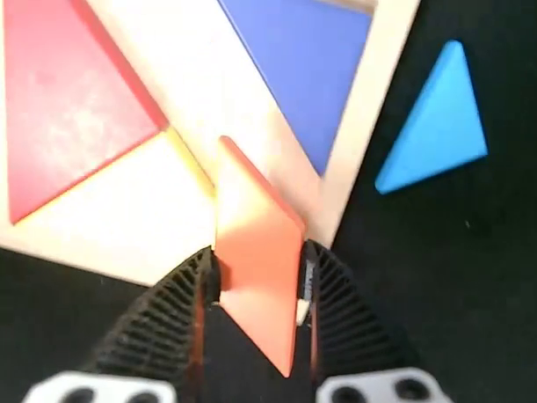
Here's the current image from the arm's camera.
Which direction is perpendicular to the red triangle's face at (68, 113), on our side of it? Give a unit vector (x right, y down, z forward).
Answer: x=-0.11, y=0.39, z=-0.92
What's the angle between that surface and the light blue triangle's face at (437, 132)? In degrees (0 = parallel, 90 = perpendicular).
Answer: 0°
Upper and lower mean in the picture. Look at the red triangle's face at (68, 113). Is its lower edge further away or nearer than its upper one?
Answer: Further away
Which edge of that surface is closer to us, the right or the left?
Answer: Right
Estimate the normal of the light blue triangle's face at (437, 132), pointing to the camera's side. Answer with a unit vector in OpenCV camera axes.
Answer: x=-0.11, y=0.39, z=-0.91
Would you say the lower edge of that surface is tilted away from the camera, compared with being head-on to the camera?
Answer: Yes
